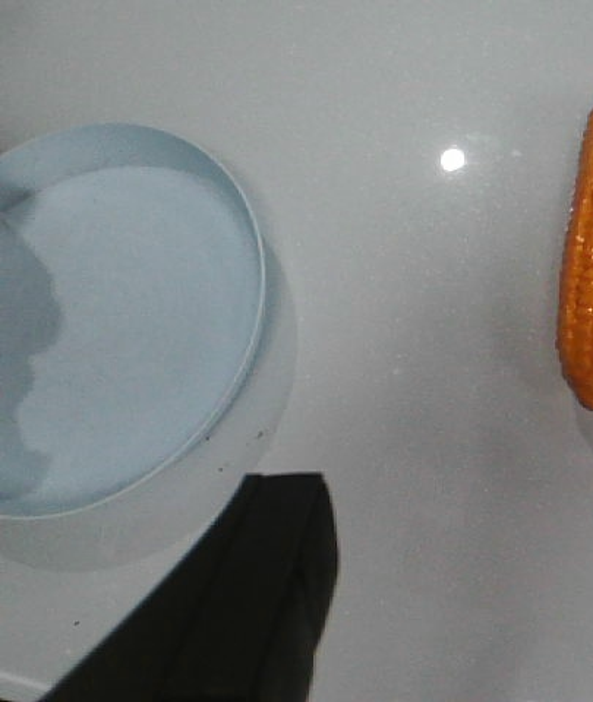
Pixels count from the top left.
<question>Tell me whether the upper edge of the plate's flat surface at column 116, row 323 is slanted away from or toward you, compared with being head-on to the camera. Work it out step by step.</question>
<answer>Normal (right, down, forward): x=-0.34, y=-0.29, z=-0.89
Result: away</answer>
